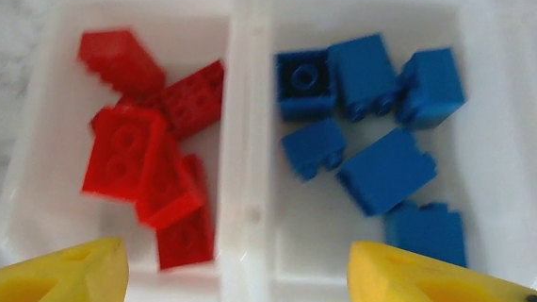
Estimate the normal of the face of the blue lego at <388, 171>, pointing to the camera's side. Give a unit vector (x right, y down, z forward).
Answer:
x=-0.03, y=-0.21, z=-0.98
